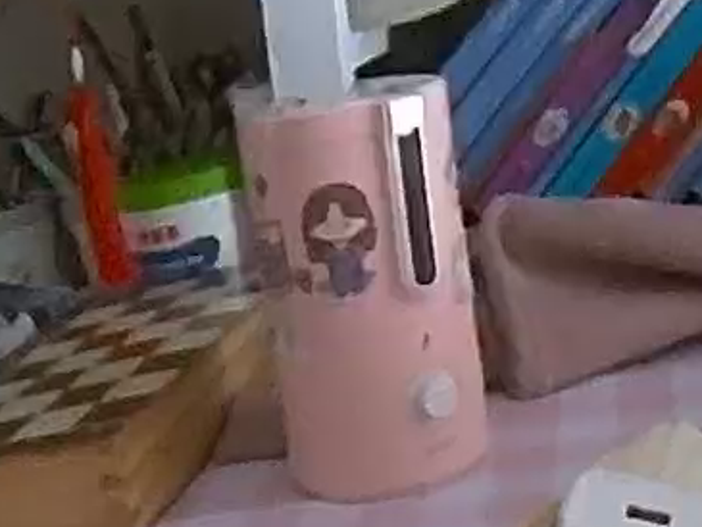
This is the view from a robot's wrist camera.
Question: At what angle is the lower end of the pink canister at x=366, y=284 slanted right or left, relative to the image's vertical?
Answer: right by 6°

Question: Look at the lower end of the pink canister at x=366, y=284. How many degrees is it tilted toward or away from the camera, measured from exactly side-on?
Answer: away from the camera by 15°

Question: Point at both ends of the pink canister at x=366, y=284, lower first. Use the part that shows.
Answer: x=394, y=497 and x=346, y=72

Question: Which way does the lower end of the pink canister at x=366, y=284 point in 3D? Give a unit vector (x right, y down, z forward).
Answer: [0.14, 0.96, 0.23]

